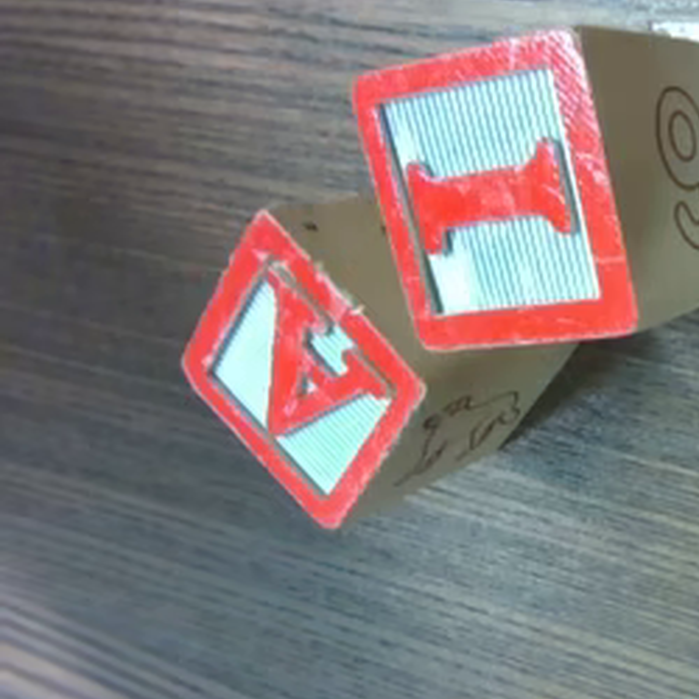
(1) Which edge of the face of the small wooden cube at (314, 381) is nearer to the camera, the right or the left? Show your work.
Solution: Normal (right, down, forward): (-0.74, 0.25, -0.62)
Result: The right edge
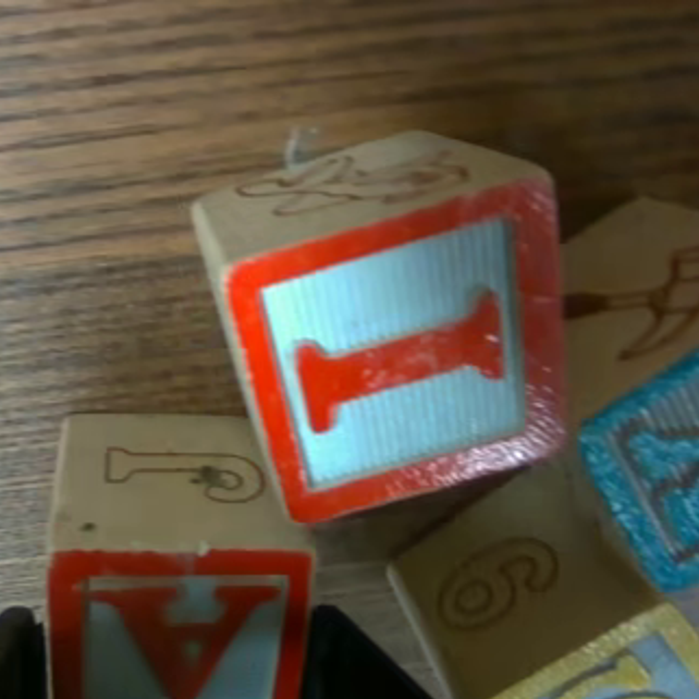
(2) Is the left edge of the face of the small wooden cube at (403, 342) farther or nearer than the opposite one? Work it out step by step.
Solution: Normal (right, down, forward): (0.26, 0.40, -0.88)
Result: Nearer
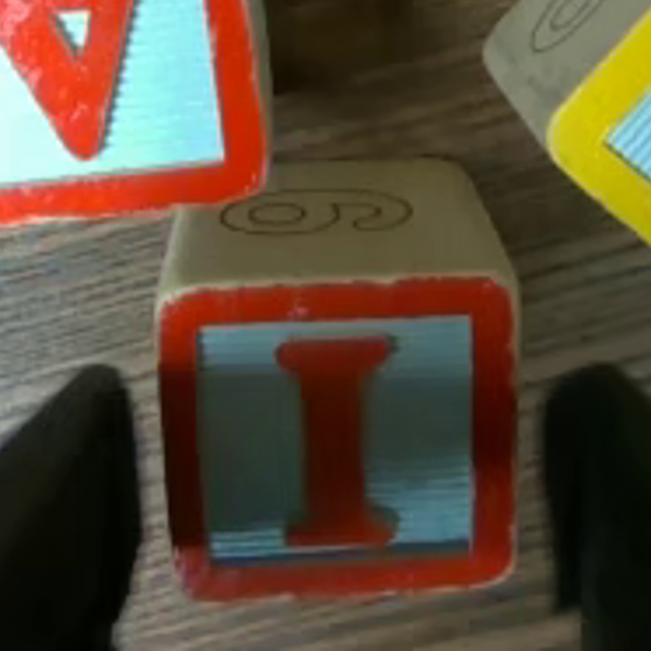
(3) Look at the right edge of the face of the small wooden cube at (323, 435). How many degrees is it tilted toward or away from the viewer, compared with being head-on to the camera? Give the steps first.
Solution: Normal (right, down, forward): (0.03, 0.38, -0.92)
Result: 2° away from the viewer
